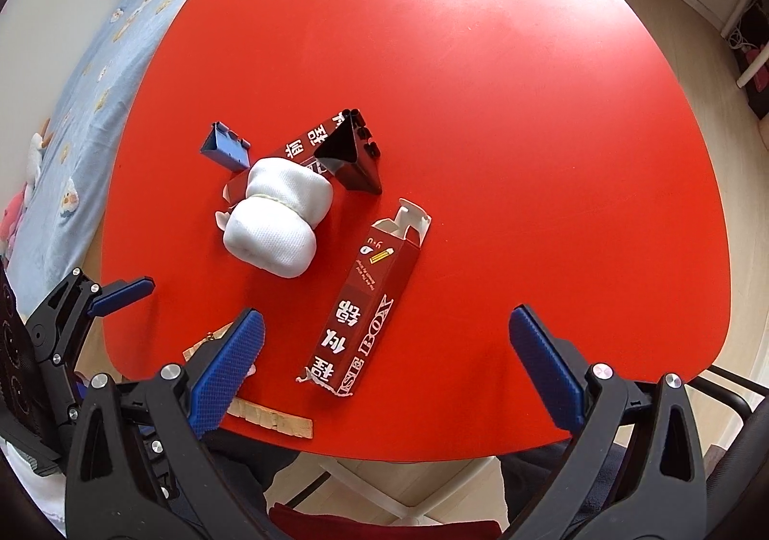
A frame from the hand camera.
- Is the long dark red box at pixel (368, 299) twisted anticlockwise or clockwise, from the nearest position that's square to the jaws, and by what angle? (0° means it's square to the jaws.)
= 27° clockwise.
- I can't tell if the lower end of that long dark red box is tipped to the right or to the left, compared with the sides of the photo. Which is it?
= To the left.
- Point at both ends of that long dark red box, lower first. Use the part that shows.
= (321, 394) and (413, 203)
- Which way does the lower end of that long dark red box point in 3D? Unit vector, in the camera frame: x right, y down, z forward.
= [-0.43, 0.90, 0.01]
